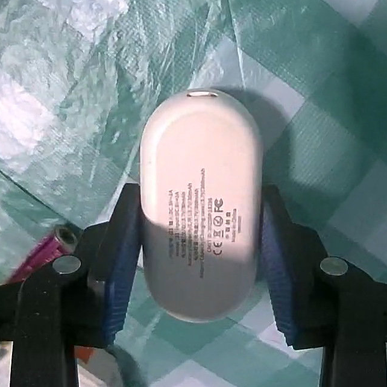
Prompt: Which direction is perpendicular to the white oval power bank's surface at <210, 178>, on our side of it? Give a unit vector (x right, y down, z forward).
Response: x=0.01, y=0.19, z=-0.98

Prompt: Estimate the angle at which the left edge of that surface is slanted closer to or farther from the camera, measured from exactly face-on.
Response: 3° closer.

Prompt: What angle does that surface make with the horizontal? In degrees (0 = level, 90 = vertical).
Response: 10°.

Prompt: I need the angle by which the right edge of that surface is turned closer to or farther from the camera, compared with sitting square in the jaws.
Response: 1° farther.

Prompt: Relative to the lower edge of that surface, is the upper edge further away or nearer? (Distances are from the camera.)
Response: Nearer.

